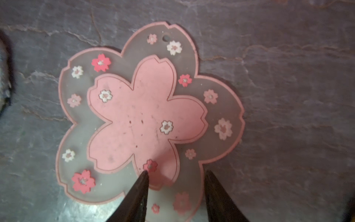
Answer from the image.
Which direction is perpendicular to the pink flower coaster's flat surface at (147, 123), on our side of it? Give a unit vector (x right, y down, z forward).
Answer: (-0.01, -0.06, -1.00)
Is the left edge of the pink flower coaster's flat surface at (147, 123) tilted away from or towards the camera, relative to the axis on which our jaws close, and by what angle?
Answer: 1 degree away from the camera
